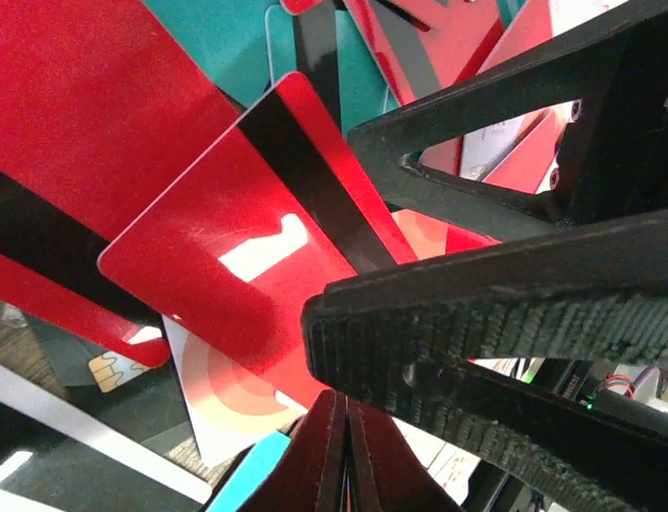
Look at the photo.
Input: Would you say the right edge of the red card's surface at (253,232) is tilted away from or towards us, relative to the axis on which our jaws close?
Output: Away.
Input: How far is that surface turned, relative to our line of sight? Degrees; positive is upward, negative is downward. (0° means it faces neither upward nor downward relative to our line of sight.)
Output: -14
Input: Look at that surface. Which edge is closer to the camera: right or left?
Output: Left.
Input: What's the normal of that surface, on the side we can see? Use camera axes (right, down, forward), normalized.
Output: (0.57, 0.26, -0.78)
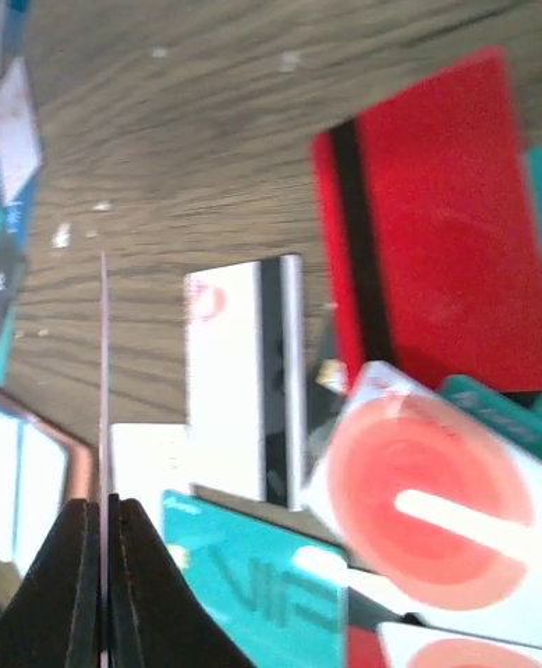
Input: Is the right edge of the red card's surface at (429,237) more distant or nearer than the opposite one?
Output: Nearer.
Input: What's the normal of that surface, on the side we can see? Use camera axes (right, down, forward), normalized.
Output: (-0.63, -0.02, -0.78)
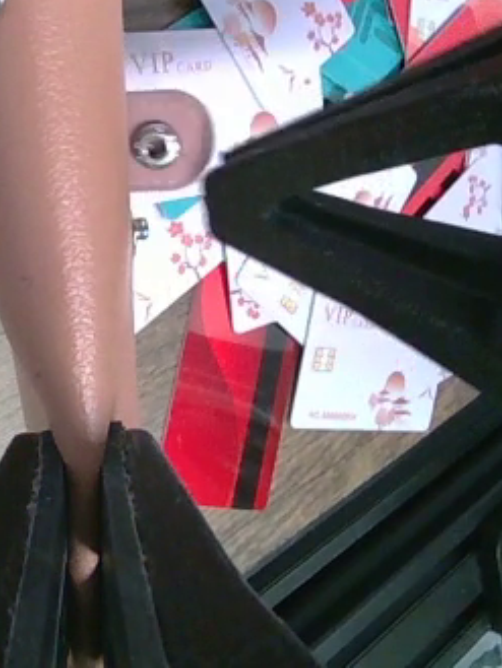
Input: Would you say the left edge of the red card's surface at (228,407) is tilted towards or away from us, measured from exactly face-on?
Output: Towards.
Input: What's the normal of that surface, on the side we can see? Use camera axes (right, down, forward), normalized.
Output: (0.69, 0.14, -0.71)
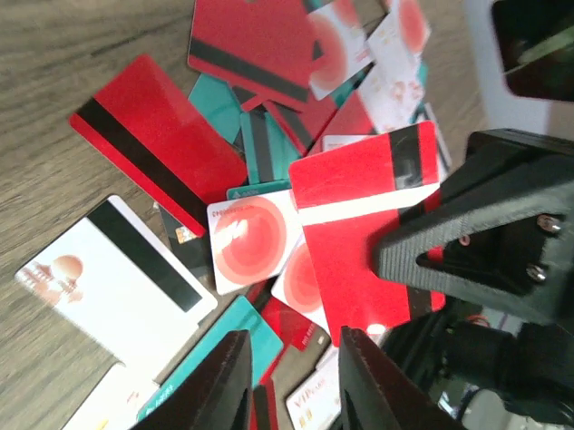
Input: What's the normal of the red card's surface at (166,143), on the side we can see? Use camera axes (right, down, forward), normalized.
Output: (0.64, 0.02, -0.77)
